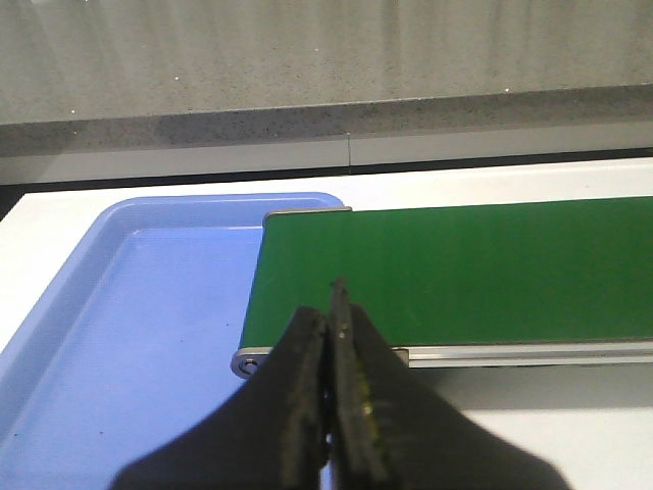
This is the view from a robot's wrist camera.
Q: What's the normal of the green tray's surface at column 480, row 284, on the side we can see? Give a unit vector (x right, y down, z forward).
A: (-0.09, -0.77, -0.63)
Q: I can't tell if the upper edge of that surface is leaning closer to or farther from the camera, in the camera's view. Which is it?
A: farther
